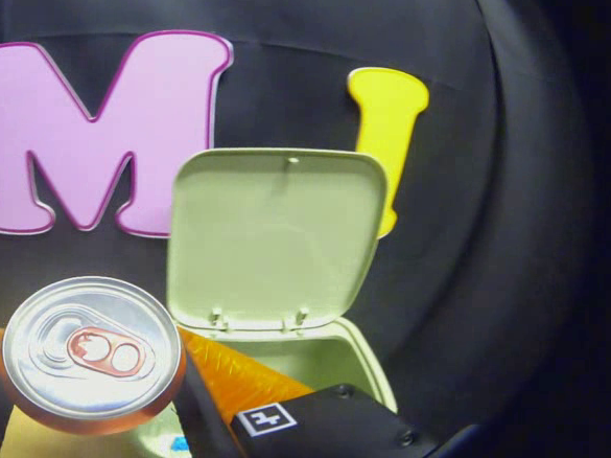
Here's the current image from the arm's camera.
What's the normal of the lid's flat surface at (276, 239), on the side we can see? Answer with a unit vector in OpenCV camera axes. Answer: x=0.28, y=0.37, z=-0.89
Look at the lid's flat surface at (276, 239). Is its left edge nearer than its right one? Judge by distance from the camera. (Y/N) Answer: Y
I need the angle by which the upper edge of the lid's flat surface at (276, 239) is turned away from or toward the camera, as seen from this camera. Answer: 24° toward
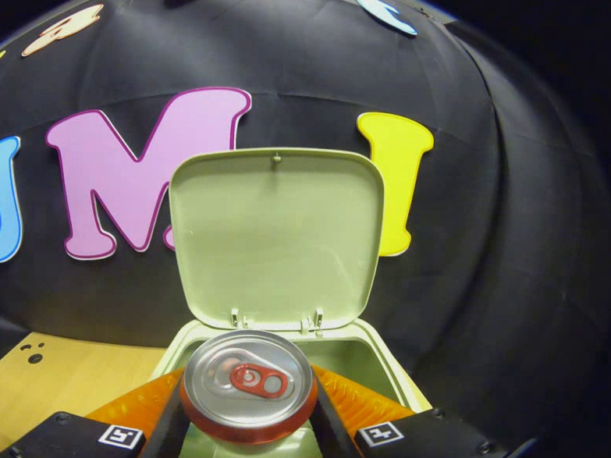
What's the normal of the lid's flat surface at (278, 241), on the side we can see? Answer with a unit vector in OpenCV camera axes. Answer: x=0.13, y=0.21, z=-0.97
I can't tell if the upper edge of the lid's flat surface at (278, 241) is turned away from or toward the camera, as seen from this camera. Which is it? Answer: toward
